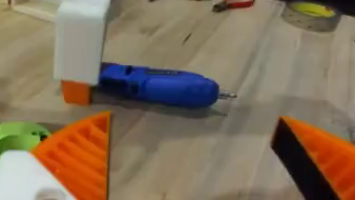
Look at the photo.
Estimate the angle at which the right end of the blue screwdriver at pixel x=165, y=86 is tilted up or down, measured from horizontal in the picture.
8 degrees down.

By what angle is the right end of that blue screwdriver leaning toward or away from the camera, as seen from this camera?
0 degrees.

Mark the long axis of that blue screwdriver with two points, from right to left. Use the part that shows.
x=235, y=96 and x=99, y=77

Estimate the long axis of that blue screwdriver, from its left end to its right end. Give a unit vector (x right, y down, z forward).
x=0.99, y=0.15, z=0.03

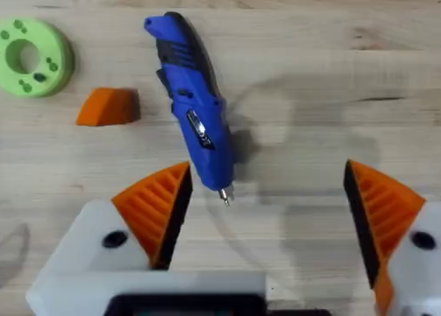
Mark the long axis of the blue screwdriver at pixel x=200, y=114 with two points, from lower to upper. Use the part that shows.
x=229, y=205 and x=166, y=12

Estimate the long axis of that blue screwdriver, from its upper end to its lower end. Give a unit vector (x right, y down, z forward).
x=0.31, y=0.95, z=0.05

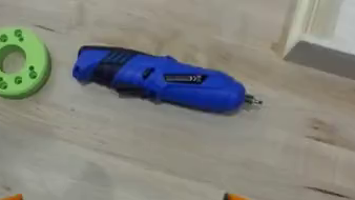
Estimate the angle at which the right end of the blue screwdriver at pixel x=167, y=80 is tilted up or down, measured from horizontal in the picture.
13 degrees down.

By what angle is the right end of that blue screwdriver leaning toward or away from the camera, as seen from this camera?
3 degrees toward.

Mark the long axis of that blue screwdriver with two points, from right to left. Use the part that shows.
x=262, y=102 and x=75, y=59

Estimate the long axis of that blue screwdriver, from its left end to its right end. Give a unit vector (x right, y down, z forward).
x=0.97, y=0.24, z=-0.01

